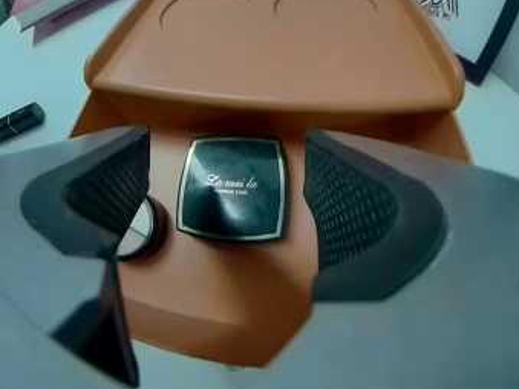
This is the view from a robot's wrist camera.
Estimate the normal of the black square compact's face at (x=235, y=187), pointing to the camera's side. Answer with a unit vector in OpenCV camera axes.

[-0.03, -0.09, -0.99]

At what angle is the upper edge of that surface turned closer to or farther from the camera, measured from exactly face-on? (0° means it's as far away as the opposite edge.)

7° farther from the camera

